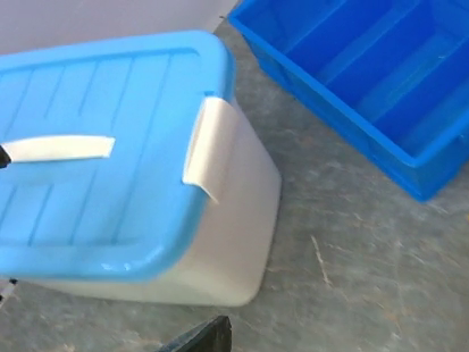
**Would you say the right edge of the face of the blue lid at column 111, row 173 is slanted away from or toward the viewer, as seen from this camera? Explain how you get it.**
Normal (right, down, forward): (-0.47, -0.51, -0.72)
Result: toward

